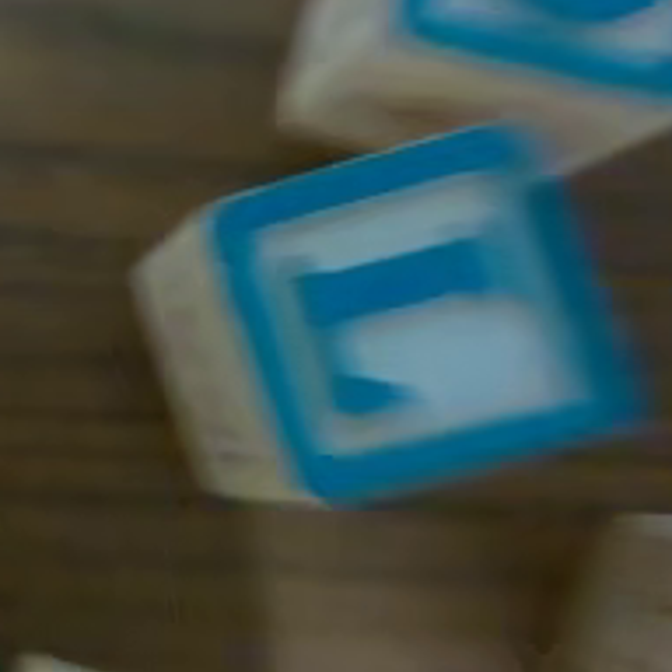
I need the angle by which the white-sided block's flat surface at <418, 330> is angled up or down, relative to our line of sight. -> 8 degrees up.
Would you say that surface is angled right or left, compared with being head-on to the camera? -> Right.
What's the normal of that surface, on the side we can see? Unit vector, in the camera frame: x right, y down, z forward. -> [0.32, -0.12, -0.94]
